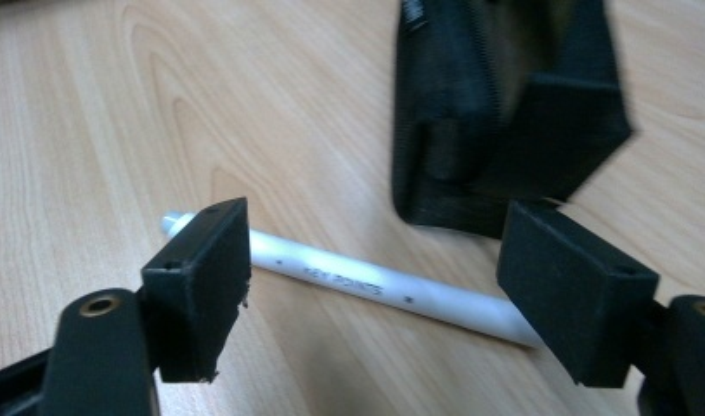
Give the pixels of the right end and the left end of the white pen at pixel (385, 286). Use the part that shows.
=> (545, 332) and (245, 245)
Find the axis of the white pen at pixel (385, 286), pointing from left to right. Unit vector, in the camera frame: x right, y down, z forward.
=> x=0.96, y=0.25, z=-0.14
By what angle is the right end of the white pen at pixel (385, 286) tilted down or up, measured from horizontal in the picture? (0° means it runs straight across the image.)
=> Down by 16°.
